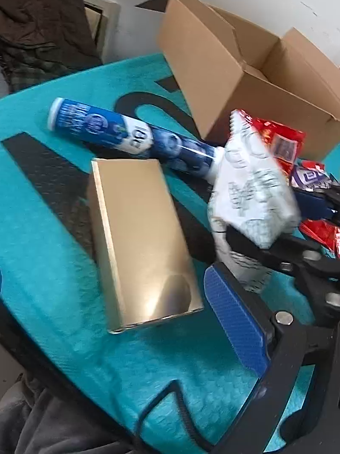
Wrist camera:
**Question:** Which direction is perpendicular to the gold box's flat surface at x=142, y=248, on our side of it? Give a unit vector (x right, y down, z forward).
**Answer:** x=0.37, y=-0.43, z=-0.82

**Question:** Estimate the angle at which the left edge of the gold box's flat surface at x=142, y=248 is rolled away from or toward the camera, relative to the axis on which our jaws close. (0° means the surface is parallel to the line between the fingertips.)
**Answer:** 8 degrees toward the camera

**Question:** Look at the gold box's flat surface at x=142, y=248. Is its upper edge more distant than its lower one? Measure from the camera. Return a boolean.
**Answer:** true

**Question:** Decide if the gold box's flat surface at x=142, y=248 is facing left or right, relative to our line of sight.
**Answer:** right

